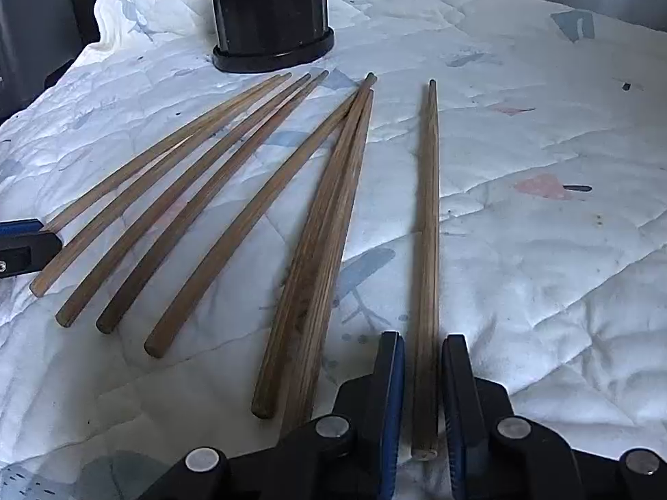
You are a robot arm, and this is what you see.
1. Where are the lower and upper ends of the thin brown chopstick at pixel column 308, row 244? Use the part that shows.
column 257, row 417 and column 371, row 75
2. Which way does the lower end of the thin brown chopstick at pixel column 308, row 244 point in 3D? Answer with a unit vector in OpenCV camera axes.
x=-0.19, y=0.71, z=-0.68
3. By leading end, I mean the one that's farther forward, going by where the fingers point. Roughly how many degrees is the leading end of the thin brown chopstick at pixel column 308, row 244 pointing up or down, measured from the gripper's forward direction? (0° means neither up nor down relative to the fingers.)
28° up.
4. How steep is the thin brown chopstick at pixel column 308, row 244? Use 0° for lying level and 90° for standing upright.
0°.
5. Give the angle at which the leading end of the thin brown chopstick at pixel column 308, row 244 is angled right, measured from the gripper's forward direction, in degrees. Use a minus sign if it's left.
3
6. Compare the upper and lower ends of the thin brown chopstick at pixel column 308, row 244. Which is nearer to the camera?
The lower end.
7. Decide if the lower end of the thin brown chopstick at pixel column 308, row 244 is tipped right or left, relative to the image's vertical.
Left.
